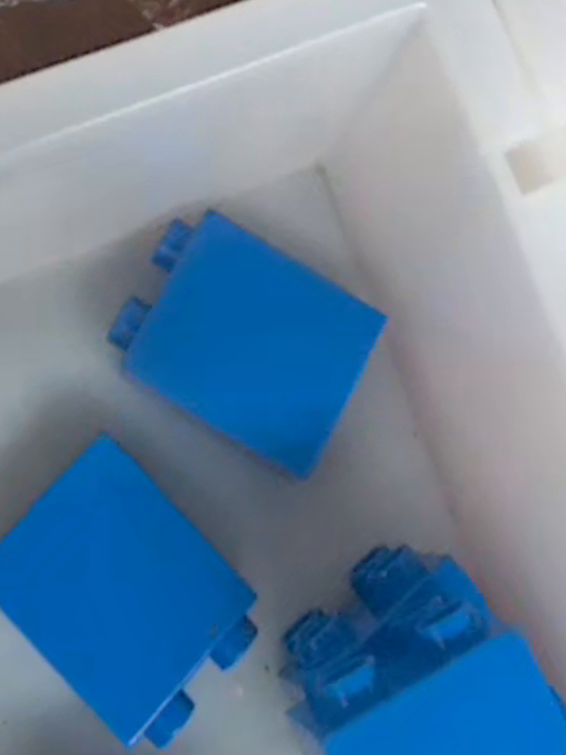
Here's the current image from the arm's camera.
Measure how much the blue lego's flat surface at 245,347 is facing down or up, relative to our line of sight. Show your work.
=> Normal (right, down, forward): [0.17, -0.09, -0.98]
Result: up by 6°
